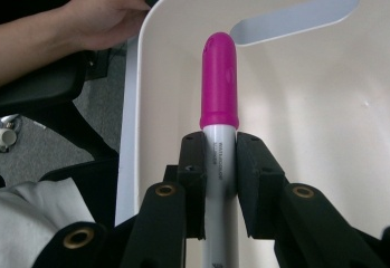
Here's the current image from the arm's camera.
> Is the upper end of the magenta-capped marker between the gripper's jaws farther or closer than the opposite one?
farther
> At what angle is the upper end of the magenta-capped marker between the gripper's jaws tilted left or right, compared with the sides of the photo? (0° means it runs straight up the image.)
left by 1°
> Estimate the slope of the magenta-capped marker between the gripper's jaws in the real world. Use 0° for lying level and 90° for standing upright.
3°
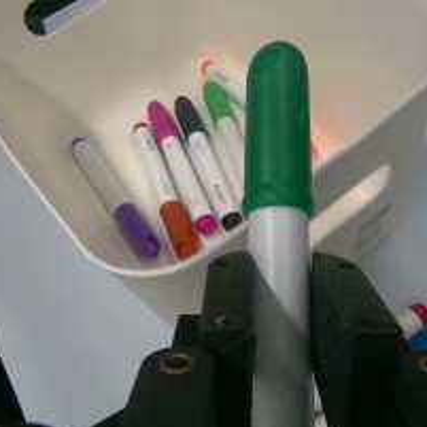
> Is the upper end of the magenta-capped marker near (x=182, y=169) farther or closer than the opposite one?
farther
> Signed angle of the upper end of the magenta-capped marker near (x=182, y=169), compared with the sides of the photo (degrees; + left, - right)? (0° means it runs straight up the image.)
23
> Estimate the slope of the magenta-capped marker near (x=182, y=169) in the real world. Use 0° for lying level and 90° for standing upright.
2°
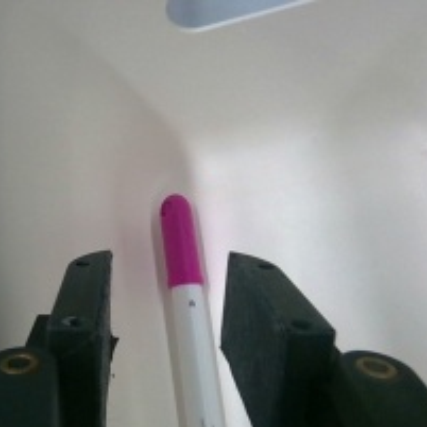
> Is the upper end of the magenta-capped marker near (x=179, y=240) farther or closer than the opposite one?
farther
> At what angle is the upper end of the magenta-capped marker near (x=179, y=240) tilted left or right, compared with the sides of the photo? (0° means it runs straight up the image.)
left by 8°
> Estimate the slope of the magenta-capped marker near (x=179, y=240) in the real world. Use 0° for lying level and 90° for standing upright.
1°
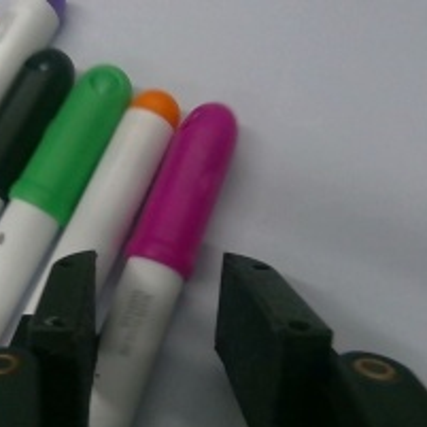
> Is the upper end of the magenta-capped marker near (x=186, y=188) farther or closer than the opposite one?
farther
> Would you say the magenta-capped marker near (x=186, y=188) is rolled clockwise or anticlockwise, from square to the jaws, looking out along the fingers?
clockwise
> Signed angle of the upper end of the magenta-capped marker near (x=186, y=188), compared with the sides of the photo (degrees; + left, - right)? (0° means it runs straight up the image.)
-21
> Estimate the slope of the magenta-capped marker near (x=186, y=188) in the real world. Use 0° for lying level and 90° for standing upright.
4°
